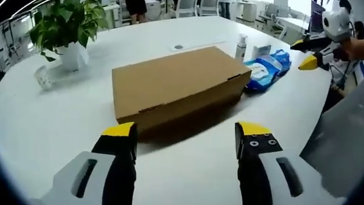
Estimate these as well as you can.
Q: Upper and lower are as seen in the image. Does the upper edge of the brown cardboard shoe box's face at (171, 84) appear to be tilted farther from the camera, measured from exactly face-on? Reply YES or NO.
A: YES
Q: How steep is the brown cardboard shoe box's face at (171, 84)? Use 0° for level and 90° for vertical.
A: 1 deg
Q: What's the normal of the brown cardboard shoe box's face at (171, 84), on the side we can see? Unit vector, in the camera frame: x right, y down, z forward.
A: (-0.02, -0.66, -0.75)
